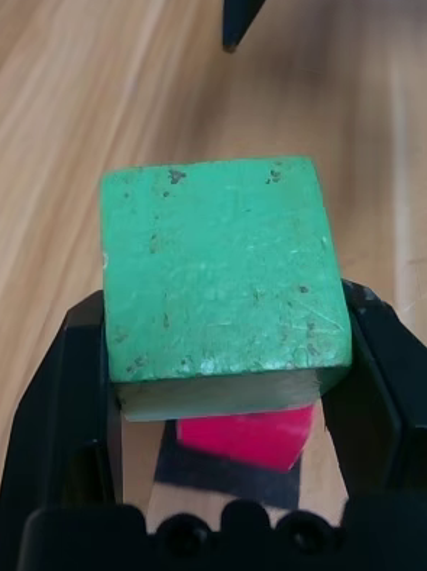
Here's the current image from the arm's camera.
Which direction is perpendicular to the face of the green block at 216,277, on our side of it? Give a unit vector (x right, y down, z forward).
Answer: x=0.06, y=-0.36, z=-0.93
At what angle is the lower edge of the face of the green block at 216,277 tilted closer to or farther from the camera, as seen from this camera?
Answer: 22 degrees closer.
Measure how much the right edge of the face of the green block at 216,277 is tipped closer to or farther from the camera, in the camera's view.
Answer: 4 degrees farther.
